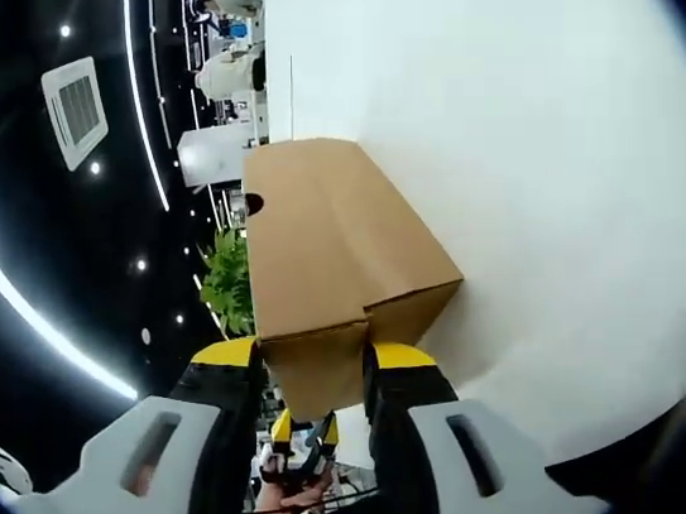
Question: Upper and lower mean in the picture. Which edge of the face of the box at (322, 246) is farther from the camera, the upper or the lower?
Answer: The upper edge

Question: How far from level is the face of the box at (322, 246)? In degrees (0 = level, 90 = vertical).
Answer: 89 deg

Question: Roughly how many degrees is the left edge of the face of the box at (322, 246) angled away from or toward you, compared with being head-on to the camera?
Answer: Toward me by 3 deg

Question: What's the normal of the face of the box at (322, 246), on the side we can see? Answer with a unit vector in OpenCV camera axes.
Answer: [0.10, -0.62, -0.78]

